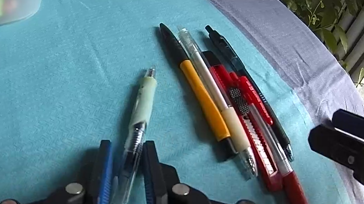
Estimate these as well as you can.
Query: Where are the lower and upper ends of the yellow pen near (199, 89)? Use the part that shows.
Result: (232, 156) and (160, 23)
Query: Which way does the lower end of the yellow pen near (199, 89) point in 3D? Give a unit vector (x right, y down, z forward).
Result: x=0.38, y=0.80, z=-0.46
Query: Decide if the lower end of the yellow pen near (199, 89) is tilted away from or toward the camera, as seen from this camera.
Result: toward
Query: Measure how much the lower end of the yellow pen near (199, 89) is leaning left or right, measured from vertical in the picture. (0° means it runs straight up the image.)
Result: 28° right
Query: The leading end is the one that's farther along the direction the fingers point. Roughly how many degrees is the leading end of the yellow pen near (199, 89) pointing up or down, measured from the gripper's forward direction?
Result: 39° up
